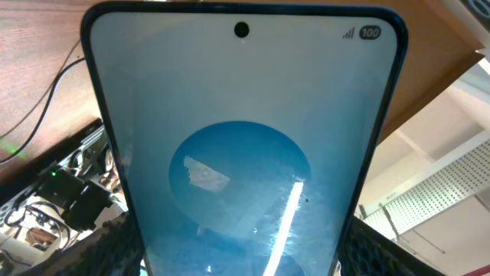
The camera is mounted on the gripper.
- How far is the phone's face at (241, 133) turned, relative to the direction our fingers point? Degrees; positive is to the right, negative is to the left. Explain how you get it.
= Normal (right, down, forward): (-0.04, 0.44, -0.90)
Fingers: (0.00, -0.44, 0.90)
Result: -2
